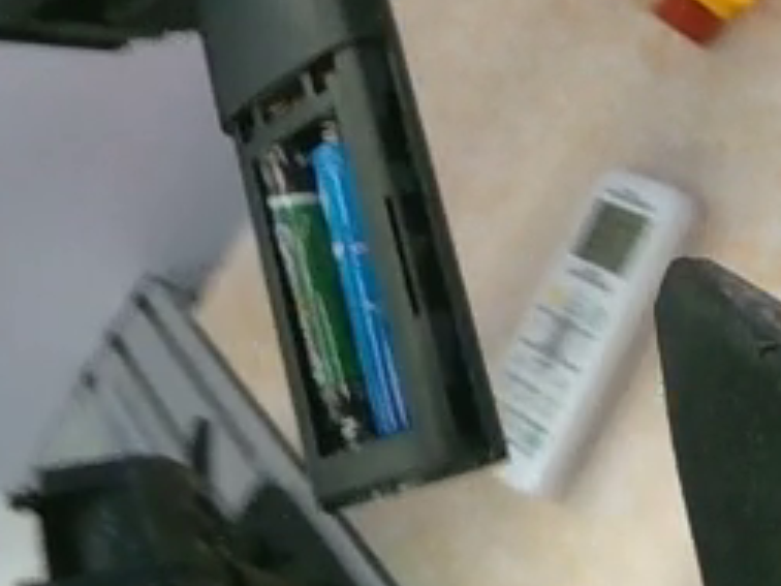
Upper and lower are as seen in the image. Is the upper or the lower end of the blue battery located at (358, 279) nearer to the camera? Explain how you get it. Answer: Ends: upper (323, 129); lower (394, 433)
Axis, lower to upper (right, down, forward): (-0.23, -0.97, 0.12)
Result: lower
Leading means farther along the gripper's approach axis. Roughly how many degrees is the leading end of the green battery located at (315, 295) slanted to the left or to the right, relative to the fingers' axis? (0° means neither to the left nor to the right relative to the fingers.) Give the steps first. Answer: Ends: upper (278, 151); lower (353, 443)
Axis, lower to upper (right, down, forward): (-0.26, -0.95, 0.15)
Fingers: (-0.03, -0.85, 0.53)
Result: 16 degrees left
